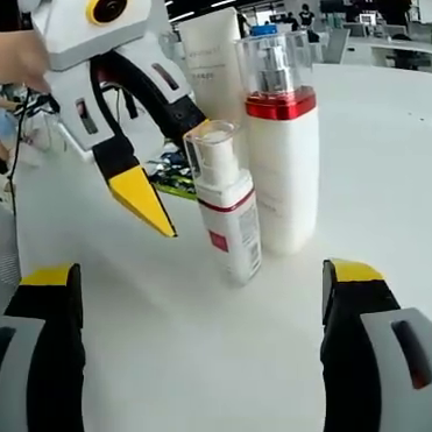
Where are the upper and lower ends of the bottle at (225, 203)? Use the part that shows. (205, 122) and (245, 284)
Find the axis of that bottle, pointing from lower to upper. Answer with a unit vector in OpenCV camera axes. [-0.23, -0.80, -0.55]
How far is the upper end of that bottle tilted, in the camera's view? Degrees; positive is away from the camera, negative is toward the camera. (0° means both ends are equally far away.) -36
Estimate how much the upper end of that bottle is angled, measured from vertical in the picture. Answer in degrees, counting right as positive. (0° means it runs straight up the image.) -14
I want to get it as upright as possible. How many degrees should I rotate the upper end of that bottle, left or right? Turn it right by 2 degrees.
